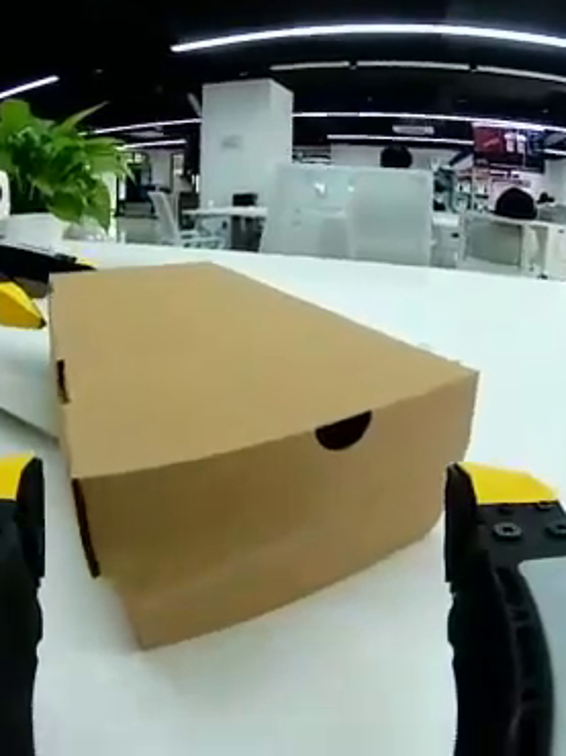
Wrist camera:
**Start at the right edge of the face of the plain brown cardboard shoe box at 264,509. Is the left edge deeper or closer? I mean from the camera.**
Closer

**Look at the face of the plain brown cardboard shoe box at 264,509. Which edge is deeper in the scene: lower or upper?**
The lower edge

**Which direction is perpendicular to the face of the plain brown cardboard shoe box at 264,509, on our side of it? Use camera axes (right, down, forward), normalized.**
(0.52, 0.38, -0.76)

